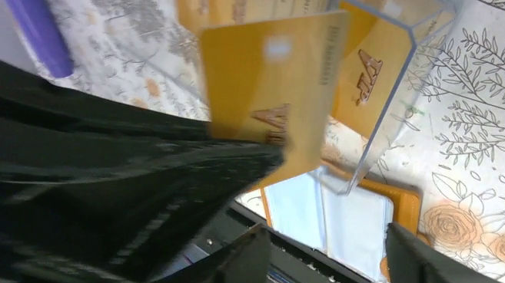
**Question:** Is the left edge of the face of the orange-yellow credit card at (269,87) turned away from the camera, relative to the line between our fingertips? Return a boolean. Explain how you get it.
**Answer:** Normal (right, down, forward): [0.42, 0.53, -0.74]
Line between the fingertips: [0.97, -0.02, -0.23]
Result: False

